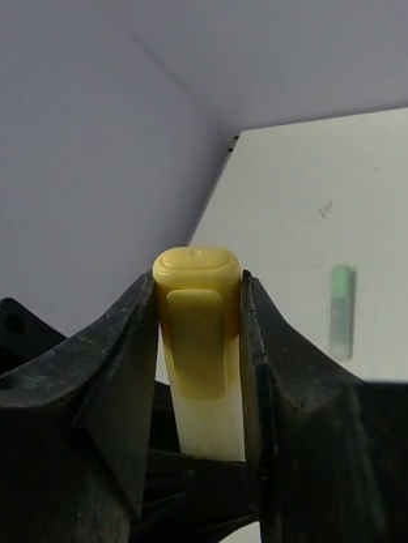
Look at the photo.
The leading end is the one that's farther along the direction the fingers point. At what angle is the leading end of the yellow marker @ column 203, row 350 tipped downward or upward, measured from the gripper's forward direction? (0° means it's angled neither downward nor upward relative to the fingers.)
72 deg upward.
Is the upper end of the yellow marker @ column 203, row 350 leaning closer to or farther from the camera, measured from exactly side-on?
Closer to the camera.
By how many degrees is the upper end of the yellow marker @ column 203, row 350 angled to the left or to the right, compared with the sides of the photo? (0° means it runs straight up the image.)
4 deg to the left.
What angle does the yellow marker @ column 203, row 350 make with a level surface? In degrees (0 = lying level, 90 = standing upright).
50 deg.
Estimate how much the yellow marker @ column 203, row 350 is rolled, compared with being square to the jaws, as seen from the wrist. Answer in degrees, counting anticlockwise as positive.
2
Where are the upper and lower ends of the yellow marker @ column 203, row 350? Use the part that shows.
column 196, row 246 and column 211, row 464
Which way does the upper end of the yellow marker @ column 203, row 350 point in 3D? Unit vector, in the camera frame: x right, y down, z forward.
(-0.05, -0.80, -0.60)
